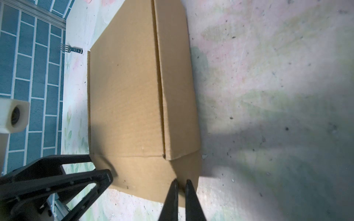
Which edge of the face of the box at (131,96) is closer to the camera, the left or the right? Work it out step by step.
Normal (right, down, forward): x=-0.63, y=-0.08, z=-0.78
Result: Right.

